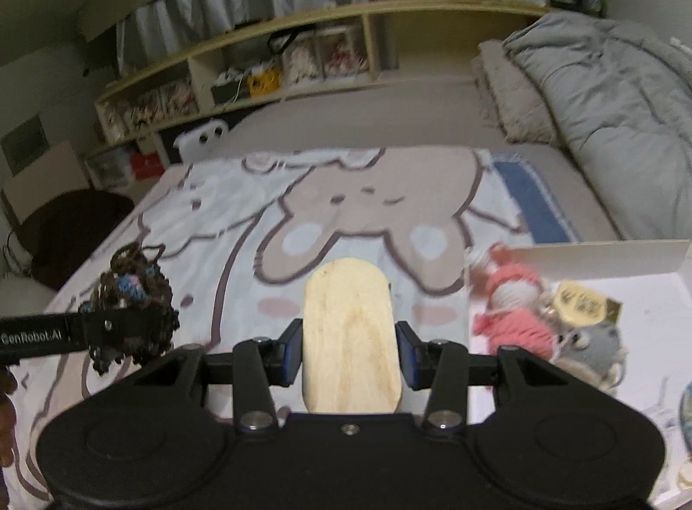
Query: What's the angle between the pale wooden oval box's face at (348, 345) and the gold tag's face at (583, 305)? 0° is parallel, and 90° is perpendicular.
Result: 14°
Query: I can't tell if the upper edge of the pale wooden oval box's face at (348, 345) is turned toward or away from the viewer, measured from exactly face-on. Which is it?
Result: away from the viewer
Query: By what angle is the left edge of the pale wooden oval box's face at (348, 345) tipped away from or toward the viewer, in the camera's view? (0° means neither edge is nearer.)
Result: 3° away from the viewer
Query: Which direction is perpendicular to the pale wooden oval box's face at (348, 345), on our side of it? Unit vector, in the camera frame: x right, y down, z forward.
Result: [-0.05, -0.66, -0.75]
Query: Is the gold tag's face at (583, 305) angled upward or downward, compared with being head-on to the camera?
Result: upward
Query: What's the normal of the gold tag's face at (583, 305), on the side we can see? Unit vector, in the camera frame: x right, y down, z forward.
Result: [-0.22, -0.76, -0.61]
